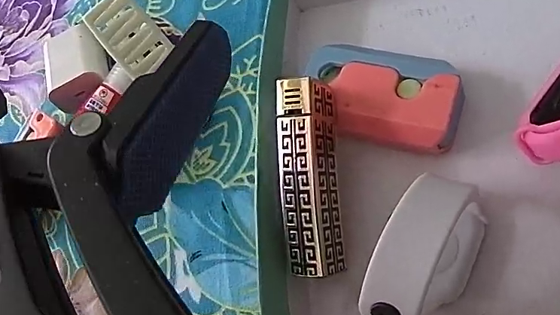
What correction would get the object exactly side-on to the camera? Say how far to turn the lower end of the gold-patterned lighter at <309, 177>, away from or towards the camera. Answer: turn it away from the camera by 2°
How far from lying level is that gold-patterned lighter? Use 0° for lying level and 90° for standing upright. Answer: 13°
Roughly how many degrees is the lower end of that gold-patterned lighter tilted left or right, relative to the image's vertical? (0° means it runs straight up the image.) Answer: right by 2°
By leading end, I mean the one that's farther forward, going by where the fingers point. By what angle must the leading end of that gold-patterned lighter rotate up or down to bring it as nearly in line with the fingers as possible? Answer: turn it down by 38°
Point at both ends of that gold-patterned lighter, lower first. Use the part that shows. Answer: <314, 276> and <308, 77>
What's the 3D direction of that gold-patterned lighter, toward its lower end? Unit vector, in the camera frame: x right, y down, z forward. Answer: [-0.03, 1.00, -0.07]
